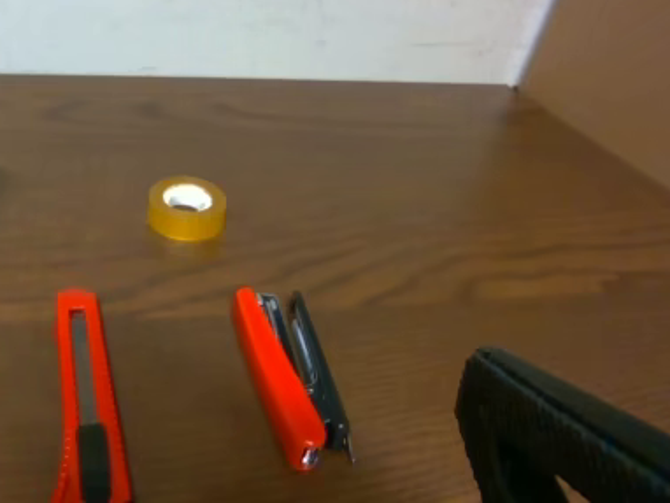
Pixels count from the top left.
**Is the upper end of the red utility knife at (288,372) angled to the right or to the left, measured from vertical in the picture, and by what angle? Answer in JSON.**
{"direction": "left", "degrees": 24}

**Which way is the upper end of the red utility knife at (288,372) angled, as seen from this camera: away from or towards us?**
Away.

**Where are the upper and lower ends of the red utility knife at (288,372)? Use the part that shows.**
(249,285) and (332,469)

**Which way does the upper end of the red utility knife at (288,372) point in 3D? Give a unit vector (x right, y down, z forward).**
x=-0.41, y=-0.64, z=0.65

